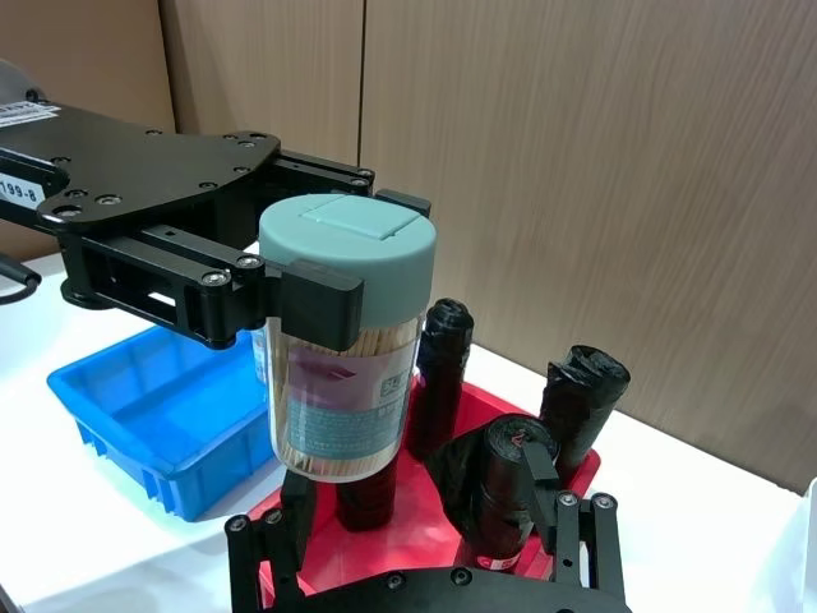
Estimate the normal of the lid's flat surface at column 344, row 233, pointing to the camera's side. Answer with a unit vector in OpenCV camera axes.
[0.11, -0.83, -0.55]
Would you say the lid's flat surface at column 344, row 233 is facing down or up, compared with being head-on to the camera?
up
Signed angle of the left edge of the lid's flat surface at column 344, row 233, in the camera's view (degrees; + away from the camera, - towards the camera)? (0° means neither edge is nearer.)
-6
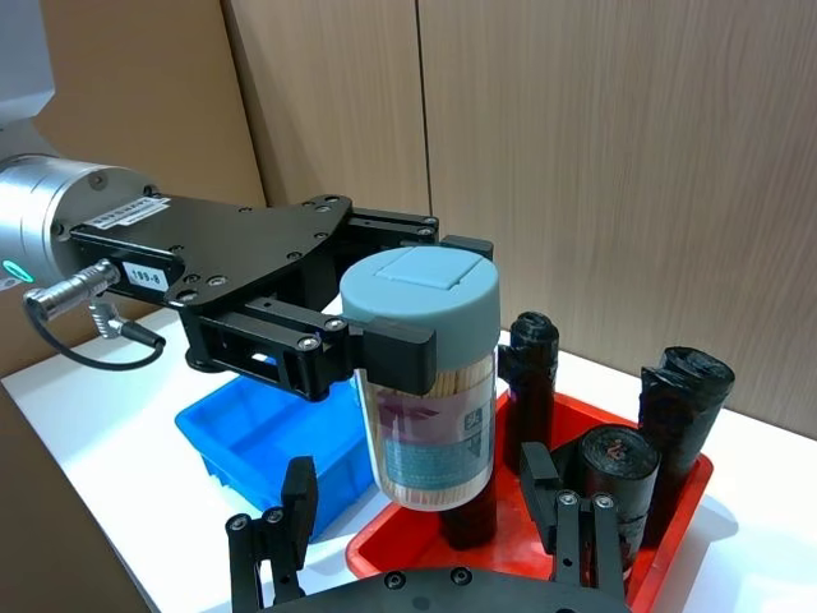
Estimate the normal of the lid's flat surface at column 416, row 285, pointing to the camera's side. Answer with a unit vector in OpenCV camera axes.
[-0.08, -0.85, -0.52]
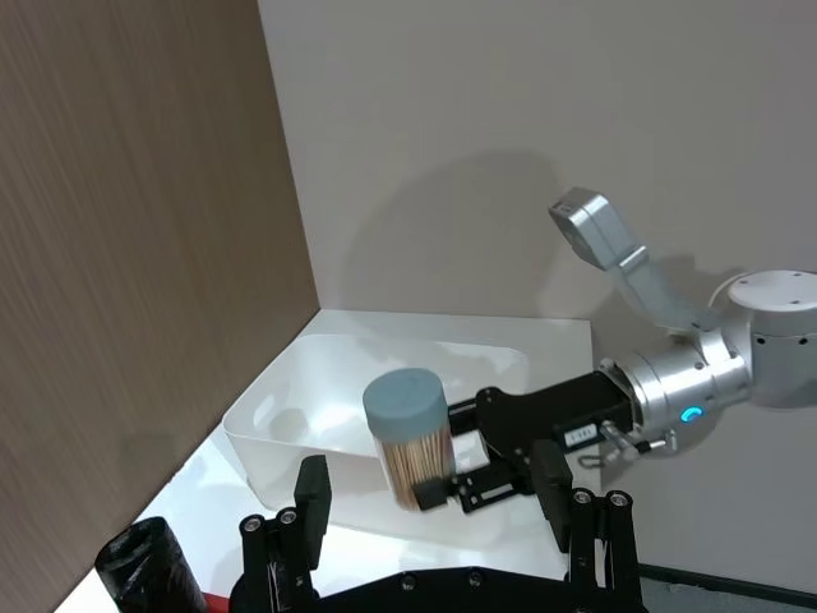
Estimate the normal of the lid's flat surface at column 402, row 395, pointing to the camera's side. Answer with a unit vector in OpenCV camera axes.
[-0.18, -0.87, -0.47]
